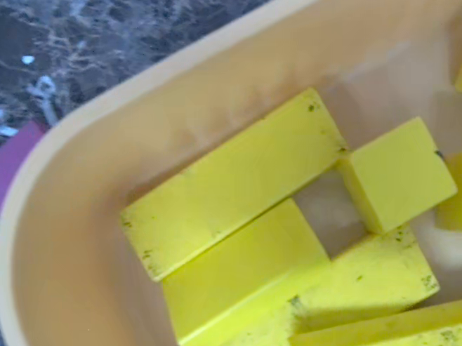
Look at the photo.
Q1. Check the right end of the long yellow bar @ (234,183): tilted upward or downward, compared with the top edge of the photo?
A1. upward

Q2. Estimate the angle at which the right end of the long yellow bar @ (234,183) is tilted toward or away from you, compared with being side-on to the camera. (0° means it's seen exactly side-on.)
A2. toward me by 1 degree

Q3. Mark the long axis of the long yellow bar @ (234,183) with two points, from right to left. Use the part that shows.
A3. (332,118) and (134,250)

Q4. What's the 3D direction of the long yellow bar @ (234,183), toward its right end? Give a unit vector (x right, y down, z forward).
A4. x=0.85, y=-0.53, z=0.00

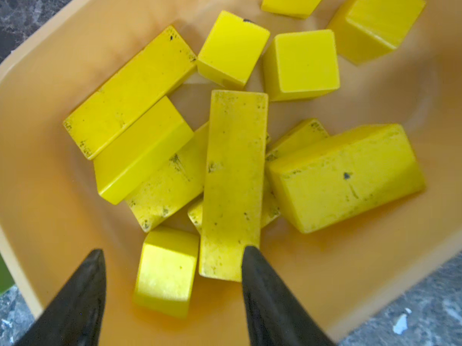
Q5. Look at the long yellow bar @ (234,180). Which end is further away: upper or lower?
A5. the lower end

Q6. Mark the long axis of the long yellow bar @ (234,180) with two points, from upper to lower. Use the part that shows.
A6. (243,91) and (223,281)

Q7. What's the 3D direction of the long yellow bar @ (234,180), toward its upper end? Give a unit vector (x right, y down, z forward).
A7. x=0.13, y=-0.98, z=-0.12

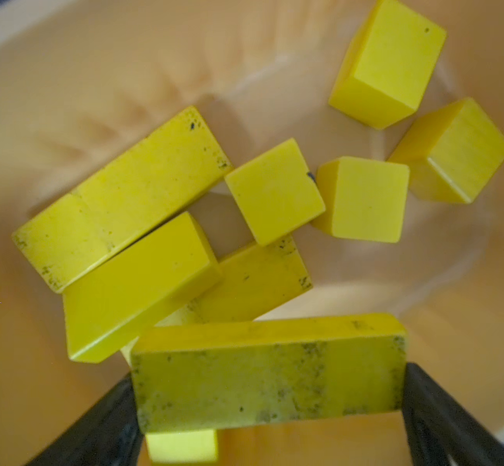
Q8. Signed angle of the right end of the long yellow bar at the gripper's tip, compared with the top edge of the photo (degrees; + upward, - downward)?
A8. 5

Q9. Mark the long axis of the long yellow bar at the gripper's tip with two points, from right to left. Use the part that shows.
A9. (414,363) and (126,387)

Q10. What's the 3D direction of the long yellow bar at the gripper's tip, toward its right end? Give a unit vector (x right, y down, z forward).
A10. x=1.00, y=-0.03, z=0.01

